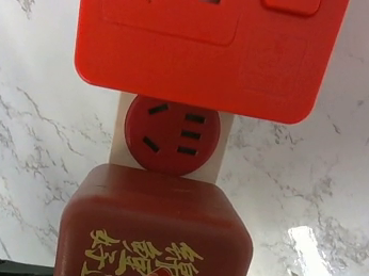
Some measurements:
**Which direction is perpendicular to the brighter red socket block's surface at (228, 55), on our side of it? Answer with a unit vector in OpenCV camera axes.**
x=-0.03, y=0.17, z=-0.98

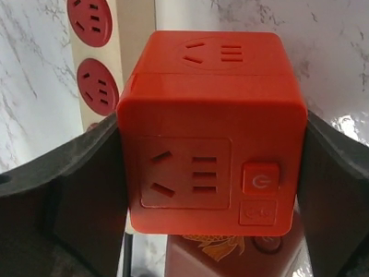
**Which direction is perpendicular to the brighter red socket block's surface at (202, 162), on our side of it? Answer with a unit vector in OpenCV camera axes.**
x=-0.10, y=0.56, z=-0.82

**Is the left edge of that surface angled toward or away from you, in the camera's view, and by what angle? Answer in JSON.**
{"direction": "away", "degrees": 4}

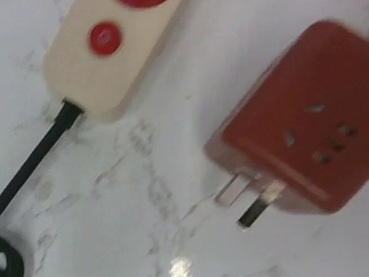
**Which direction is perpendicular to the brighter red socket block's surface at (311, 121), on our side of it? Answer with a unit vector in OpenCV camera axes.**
x=0.12, y=-0.15, z=-0.98

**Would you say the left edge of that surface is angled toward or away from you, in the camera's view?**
Toward.

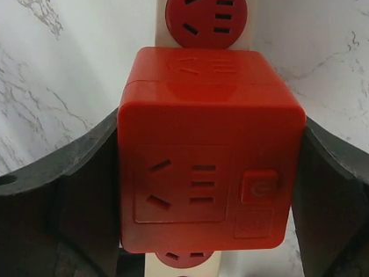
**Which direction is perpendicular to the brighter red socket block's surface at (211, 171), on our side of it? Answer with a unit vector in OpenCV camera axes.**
x=0.02, y=0.48, z=-0.88

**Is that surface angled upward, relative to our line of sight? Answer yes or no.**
No.

